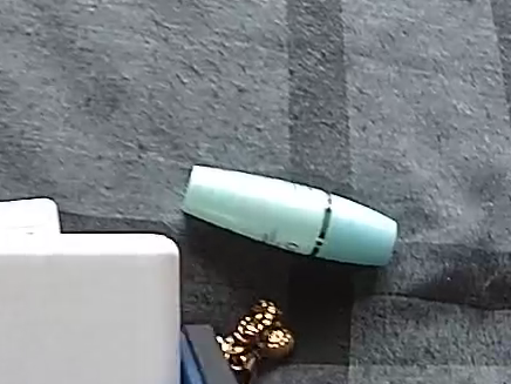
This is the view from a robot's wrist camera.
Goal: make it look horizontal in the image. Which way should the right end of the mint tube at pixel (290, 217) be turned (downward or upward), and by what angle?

turn it up by 17 deg

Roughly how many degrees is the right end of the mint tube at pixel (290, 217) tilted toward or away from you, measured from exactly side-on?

away by 8 deg

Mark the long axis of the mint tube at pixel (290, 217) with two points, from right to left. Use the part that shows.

(394, 248) and (186, 185)

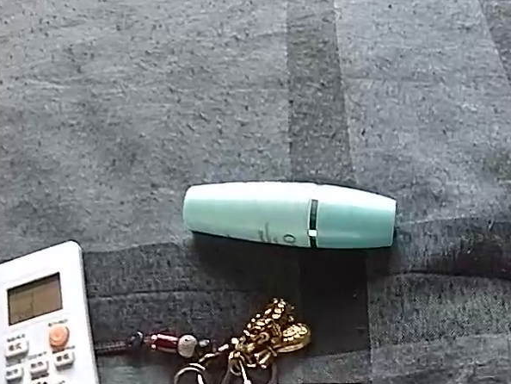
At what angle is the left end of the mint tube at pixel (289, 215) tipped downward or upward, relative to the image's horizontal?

up by 5 deg

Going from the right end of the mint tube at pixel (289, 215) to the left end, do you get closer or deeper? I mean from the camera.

deeper

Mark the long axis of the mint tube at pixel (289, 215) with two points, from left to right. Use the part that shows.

(182, 208) and (396, 226)

